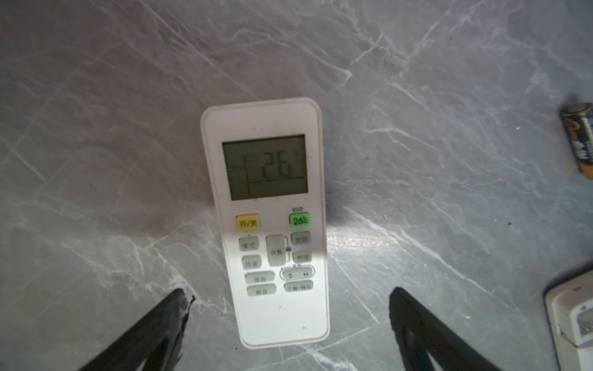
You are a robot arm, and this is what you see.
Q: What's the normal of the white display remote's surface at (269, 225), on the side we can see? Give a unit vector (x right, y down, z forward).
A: (0.09, 0.28, -0.96)
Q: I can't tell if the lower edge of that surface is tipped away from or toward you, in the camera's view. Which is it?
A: away
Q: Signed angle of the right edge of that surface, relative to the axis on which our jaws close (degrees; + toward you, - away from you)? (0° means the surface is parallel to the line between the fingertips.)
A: -2
